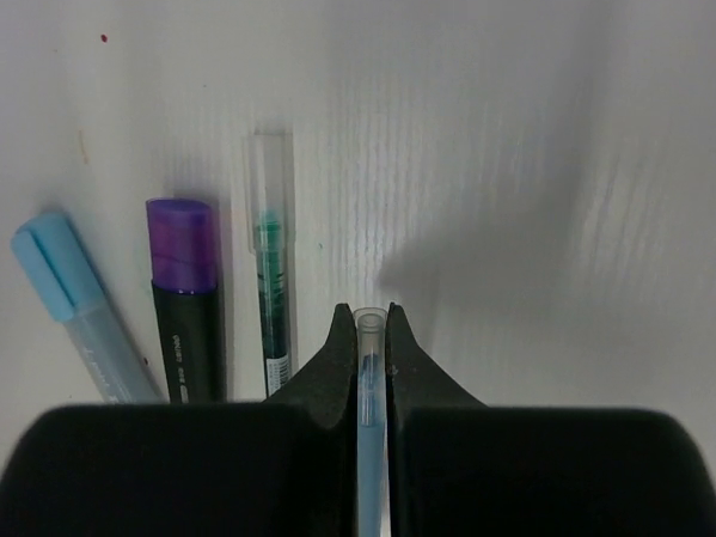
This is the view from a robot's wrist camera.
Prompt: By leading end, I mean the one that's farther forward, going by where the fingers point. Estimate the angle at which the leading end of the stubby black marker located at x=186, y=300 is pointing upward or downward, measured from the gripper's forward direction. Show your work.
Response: Ends: upper x=180, y=198; lower x=194, y=404
Axis, lower to upper (right, down, forward): (0.07, -0.92, -0.39)
Fingers: (0.02, -0.78, 0.62)
Result: Upward by 61°

